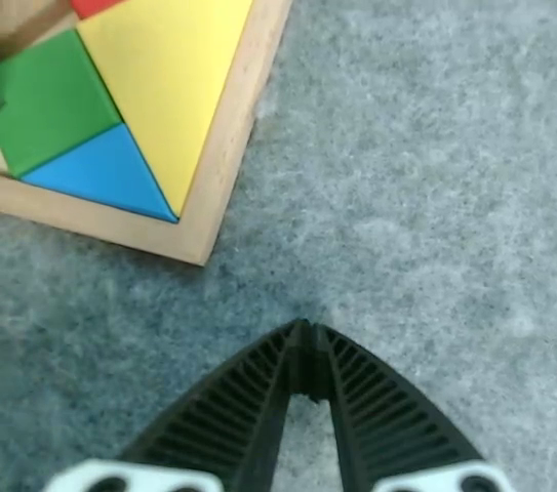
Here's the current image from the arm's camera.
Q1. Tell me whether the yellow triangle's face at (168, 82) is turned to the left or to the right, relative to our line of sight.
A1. To the left

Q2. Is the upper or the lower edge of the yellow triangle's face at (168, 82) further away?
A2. The upper edge

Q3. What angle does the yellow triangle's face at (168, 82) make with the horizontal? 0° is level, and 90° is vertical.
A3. 2°

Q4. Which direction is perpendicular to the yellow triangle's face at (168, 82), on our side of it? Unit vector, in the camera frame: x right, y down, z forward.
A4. x=-0.08, y=-0.15, z=-0.99

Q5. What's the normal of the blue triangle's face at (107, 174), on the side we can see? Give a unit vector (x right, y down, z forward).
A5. x=-0.11, y=-0.16, z=-0.98

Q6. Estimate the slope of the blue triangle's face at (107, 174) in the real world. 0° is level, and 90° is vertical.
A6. 1°

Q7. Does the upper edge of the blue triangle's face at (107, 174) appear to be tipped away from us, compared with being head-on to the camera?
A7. Yes

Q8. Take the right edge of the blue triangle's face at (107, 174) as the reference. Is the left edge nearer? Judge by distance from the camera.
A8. No

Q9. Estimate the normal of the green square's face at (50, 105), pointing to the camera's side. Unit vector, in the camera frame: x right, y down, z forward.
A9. x=-0.11, y=-0.15, z=-0.98

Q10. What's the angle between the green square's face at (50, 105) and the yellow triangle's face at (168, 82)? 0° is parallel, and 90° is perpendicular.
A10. 2°

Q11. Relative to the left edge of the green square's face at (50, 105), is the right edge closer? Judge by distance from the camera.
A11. Yes

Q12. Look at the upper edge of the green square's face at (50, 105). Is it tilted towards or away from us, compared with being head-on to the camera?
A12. Away from us

